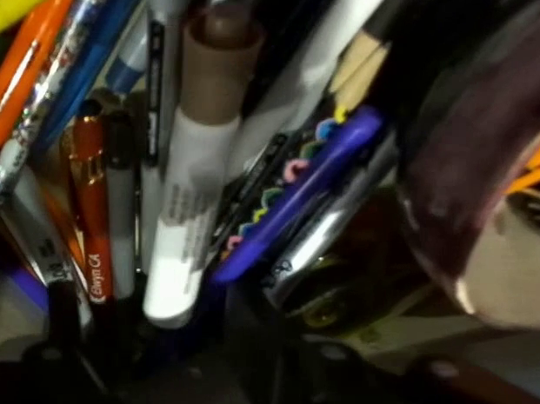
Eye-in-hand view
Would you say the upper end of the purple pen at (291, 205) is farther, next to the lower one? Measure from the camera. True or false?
False
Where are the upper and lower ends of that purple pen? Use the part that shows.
(377, 111) and (215, 288)
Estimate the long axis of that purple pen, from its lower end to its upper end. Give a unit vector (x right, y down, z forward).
[0.53, -0.65, -0.54]
